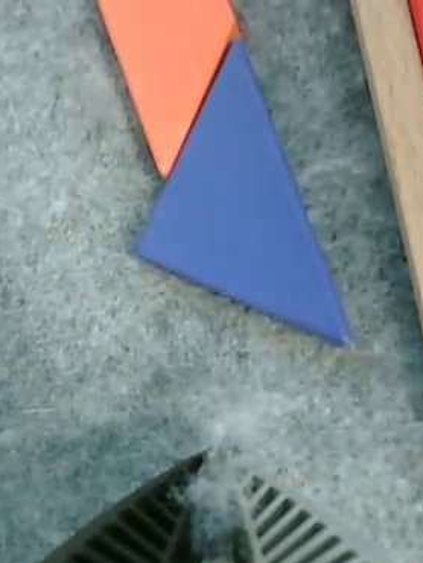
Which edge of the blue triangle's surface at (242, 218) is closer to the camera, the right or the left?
The right edge
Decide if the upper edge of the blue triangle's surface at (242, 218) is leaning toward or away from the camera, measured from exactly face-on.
Away from the camera
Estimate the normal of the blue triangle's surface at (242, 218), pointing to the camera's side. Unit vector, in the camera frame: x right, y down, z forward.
[-0.24, -0.23, -0.94]
